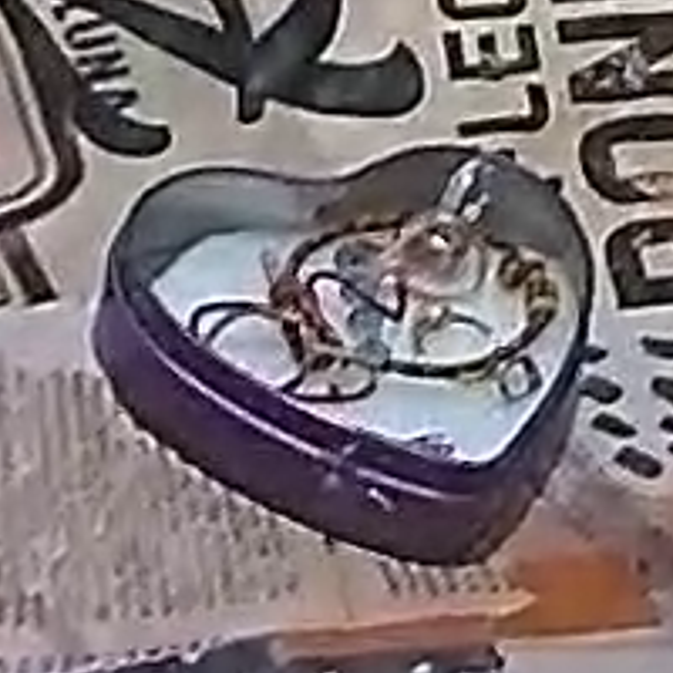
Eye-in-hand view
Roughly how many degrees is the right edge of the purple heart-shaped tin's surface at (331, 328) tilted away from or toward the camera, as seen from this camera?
Away by 14 deg.
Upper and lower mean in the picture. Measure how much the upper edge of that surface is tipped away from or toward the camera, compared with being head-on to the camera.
Away by 35 deg.
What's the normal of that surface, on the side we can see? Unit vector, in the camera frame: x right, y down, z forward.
(0.20, -0.55, -0.81)
